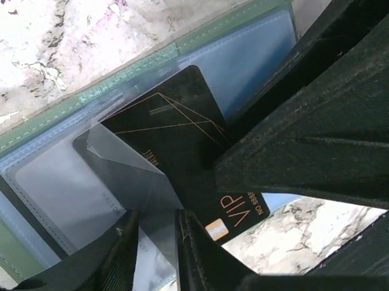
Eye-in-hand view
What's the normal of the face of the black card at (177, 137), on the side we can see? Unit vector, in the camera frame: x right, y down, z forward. (0.29, 0.26, -0.92)
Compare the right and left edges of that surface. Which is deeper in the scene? right
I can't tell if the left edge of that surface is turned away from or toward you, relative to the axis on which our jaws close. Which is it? toward
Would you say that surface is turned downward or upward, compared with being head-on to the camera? down
